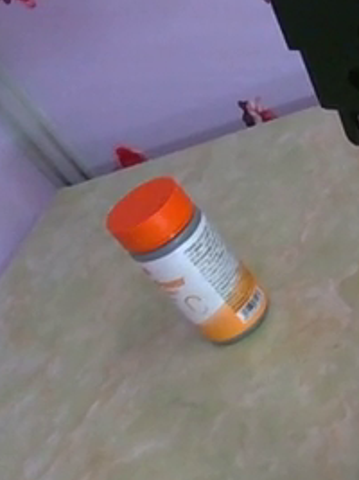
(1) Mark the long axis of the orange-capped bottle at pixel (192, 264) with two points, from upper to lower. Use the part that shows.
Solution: (133, 189) and (246, 334)
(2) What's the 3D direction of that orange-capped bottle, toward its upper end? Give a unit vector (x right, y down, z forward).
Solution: (-0.54, -0.74, -0.40)
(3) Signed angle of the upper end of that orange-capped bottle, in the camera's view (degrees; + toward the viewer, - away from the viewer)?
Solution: 26
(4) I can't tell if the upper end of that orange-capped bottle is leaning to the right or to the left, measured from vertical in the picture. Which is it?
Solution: Left.
